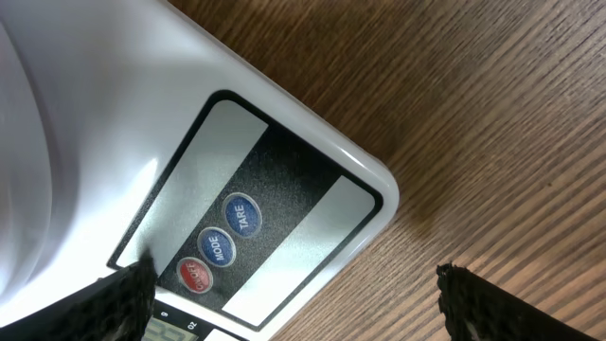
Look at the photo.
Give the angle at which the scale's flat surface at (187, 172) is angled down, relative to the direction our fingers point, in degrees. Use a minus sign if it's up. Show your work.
Normal (right, down, forward): (0.04, 0.41, -0.91)
Fingers: (0.01, -0.44, 0.90)
Result: -2
